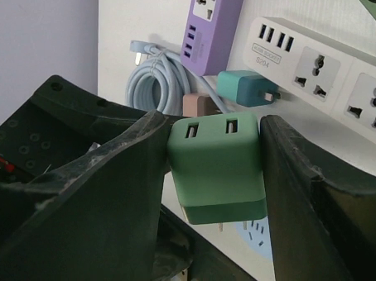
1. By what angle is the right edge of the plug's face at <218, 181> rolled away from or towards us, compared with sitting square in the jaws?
towards us by 3°
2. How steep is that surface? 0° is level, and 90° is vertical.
48°
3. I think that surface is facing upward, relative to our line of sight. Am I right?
no
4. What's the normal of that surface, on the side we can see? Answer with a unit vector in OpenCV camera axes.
x=-0.14, y=0.56, z=-0.81
